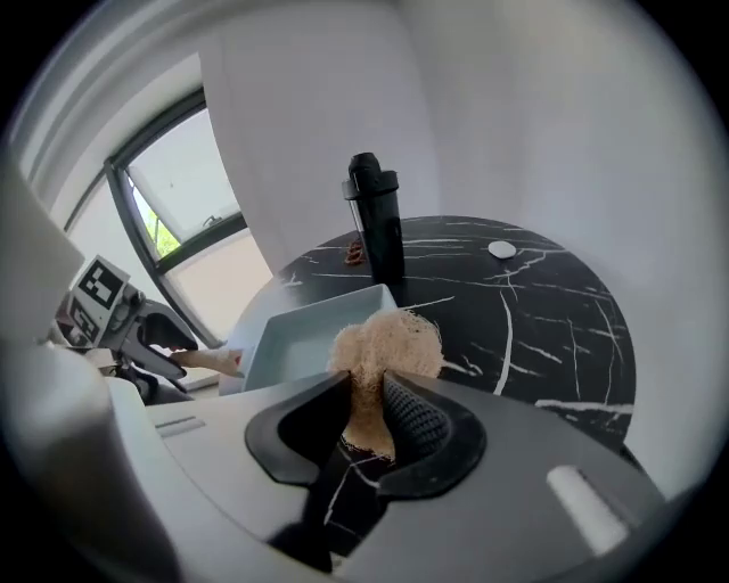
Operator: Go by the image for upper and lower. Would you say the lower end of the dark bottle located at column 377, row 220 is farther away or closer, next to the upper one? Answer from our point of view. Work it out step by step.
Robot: Ends: lower column 391, row 282; upper column 359, row 154
Axis, upper to lower (right, down, forward): [0.27, 0.72, 0.64]
Result: Farther away
